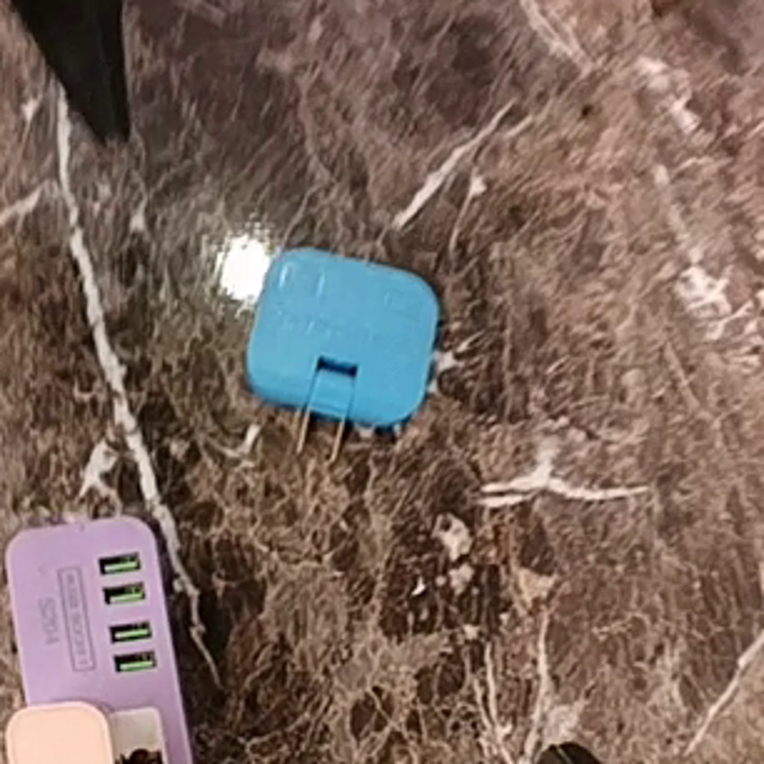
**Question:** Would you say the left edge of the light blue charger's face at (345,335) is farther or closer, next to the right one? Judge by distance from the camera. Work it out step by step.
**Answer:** Normal (right, down, forward): [0.20, -0.24, -0.95]
Result: closer

